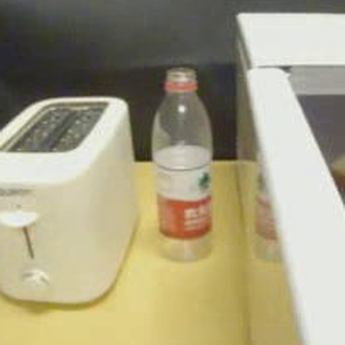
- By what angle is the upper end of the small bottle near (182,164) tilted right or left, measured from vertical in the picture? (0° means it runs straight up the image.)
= Left by 2 deg.
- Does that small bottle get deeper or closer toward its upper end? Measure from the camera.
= Closer.
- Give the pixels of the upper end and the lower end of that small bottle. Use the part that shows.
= (179,68) and (187,260)
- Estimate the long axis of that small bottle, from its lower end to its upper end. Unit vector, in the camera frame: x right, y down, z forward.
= (-0.04, -0.97, -0.25)
